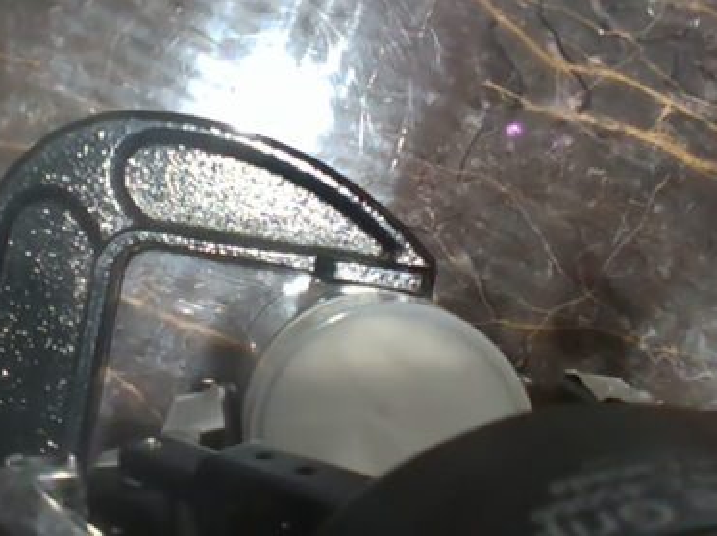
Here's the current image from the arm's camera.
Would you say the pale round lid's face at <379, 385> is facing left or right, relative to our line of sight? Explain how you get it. Normal (right, down, forward): (0.18, 0.22, -0.96)
Result: right
